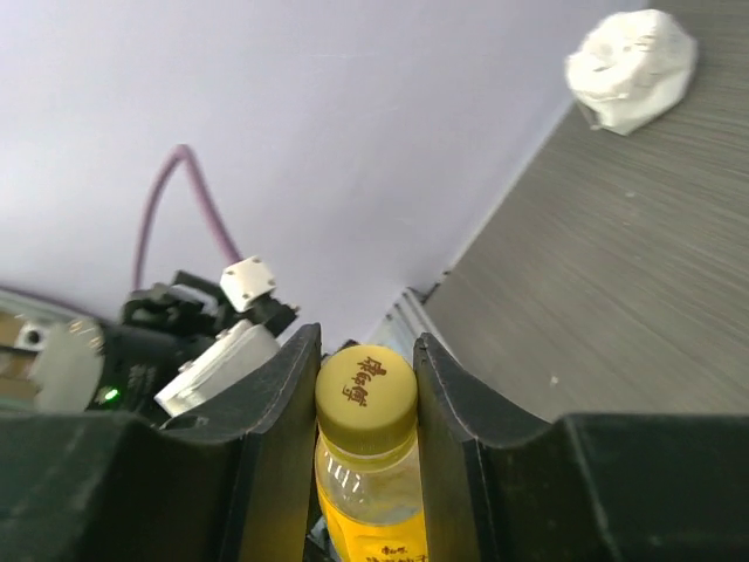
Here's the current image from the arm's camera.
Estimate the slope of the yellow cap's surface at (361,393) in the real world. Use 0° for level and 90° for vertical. 52 degrees
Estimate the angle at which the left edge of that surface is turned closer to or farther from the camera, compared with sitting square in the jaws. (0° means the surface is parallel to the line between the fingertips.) 0 degrees
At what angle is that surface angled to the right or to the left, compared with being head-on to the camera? 2 degrees to the left
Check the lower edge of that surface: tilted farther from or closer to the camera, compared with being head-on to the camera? closer to the camera
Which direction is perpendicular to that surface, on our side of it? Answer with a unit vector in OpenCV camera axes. [0.00, -0.64, -0.77]
